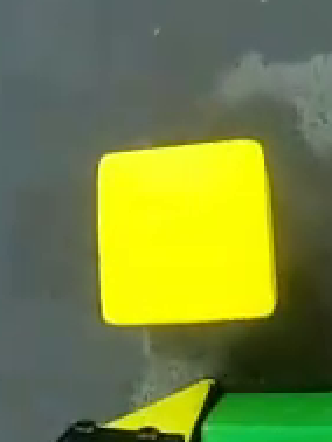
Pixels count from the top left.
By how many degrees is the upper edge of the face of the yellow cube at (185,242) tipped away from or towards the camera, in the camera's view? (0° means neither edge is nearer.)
4° away

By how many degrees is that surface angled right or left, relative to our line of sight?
11° left

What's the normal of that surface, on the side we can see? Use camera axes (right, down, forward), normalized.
x=-0.22, y=-0.11, z=-0.97

